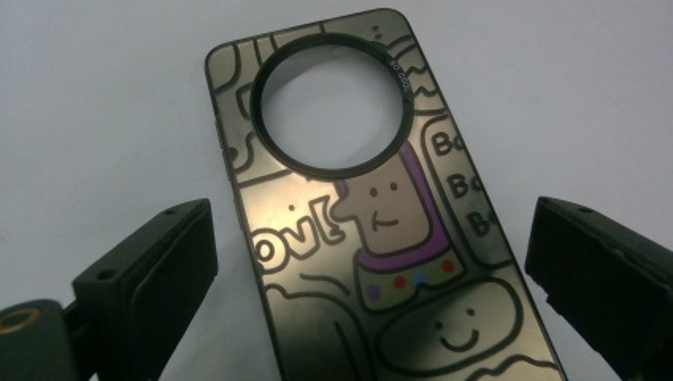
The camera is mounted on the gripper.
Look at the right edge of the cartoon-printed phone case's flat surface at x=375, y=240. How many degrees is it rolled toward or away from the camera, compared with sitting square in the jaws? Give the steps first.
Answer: Normal (right, down, forward): x=0.03, y=-0.28, z=-0.96
Line between the fingertips: x=1.00, y=0.00, z=0.00
Result: Away by 2°.
